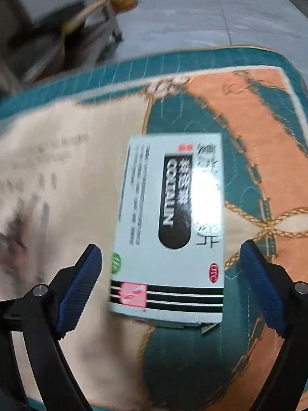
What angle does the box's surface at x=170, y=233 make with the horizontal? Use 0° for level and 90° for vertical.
1°
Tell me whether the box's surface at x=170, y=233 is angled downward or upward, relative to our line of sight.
up
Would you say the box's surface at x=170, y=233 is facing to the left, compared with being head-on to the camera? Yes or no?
yes
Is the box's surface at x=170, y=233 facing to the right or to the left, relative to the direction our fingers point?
left
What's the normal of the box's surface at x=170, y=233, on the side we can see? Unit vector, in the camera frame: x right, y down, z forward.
[-0.26, -0.32, -0.91]
